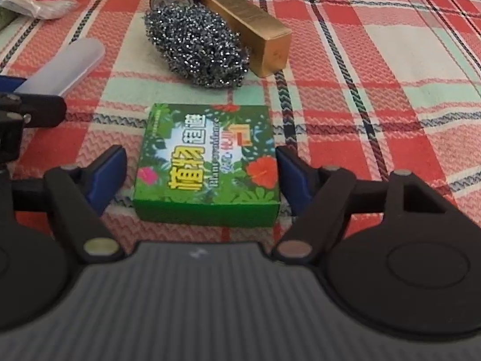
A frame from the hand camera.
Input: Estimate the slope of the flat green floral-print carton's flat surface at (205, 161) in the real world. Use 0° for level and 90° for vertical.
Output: 3°
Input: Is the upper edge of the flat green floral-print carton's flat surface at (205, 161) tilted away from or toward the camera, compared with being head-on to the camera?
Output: Away
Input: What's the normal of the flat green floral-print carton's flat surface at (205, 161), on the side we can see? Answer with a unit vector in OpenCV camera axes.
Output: [0.06, -0.55, -0.84]
